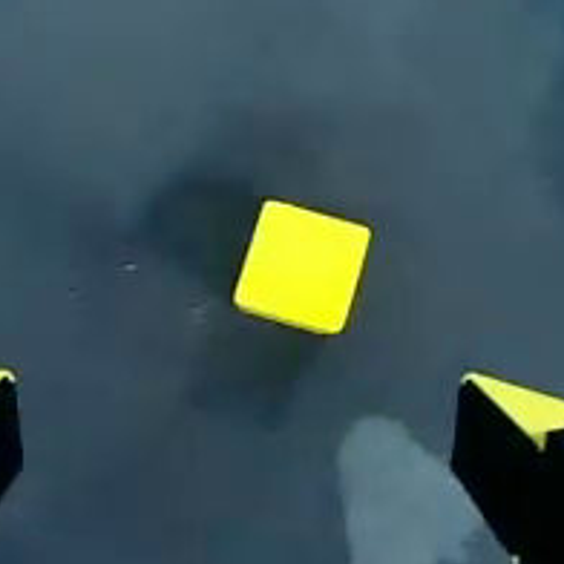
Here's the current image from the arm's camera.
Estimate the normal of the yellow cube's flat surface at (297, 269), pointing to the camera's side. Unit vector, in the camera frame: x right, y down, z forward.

[0.06, -0.11, -0.99]

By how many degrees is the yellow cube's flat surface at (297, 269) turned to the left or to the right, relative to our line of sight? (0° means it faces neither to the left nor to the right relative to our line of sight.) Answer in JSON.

{"direction": "right", "degrees": 5}

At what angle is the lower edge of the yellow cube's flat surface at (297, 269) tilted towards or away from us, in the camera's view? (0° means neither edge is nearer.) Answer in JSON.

{"direction": "towards", "degrees": 7}

